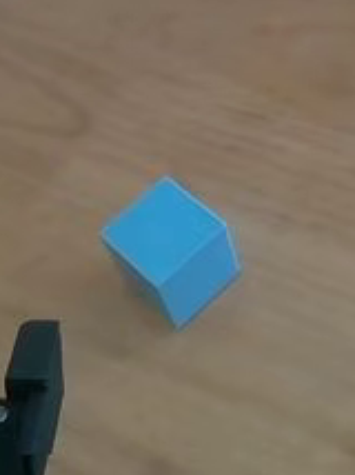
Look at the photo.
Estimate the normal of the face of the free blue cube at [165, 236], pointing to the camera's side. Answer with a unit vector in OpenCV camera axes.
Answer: x=-0.21, y=-0.52, z=-0.83
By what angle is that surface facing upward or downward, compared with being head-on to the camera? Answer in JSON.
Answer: {"direction": "up", "degrees": 32}
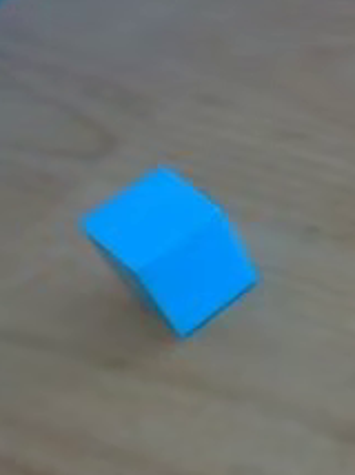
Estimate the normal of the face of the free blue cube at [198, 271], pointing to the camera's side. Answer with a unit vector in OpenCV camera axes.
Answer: x=0.48, y=0.42, z=-0.77
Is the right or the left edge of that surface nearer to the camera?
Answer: left
